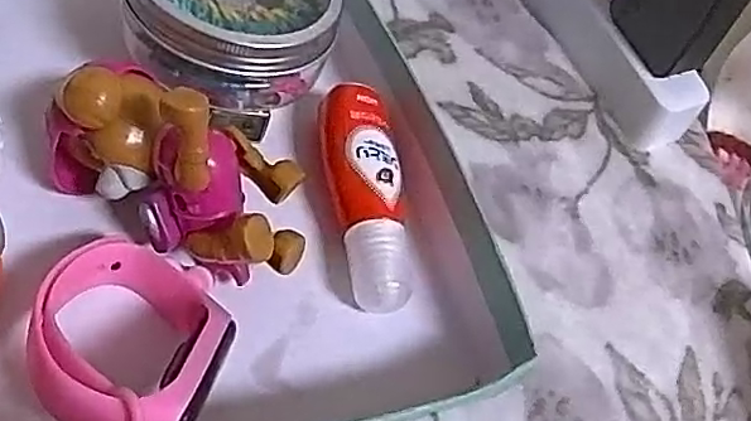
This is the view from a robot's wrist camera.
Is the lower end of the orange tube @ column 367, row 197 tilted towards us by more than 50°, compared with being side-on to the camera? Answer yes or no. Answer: no
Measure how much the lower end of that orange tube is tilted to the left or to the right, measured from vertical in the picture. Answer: 9° to the right
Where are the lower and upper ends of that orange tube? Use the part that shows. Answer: column 382, row 313 and column 345, row 82
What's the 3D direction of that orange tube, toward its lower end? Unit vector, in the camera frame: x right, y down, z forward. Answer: [0.14, 0.88, -0.44]
